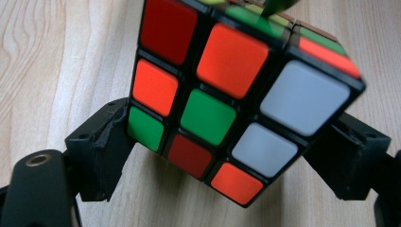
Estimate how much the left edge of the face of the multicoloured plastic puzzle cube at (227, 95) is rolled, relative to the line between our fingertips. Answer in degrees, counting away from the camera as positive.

23

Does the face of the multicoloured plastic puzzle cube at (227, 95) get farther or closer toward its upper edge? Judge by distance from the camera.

closer

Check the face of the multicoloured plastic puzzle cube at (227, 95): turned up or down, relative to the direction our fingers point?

down

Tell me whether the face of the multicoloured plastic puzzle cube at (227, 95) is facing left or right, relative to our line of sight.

left

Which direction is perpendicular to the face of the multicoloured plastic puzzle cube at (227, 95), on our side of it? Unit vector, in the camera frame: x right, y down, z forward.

(-0.40, 0.47, -0.79)

